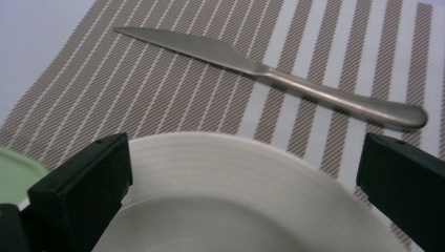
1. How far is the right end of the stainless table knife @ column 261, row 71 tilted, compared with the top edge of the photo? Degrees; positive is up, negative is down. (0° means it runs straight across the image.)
-20
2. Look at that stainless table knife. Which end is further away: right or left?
Left
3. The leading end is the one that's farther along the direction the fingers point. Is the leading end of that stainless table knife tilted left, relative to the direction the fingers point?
Yes
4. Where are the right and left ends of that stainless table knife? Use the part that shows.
column 421, row 129 and column 116, row 20
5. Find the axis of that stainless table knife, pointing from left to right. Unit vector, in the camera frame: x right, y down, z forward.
(0.91, 0.38, -0.17)
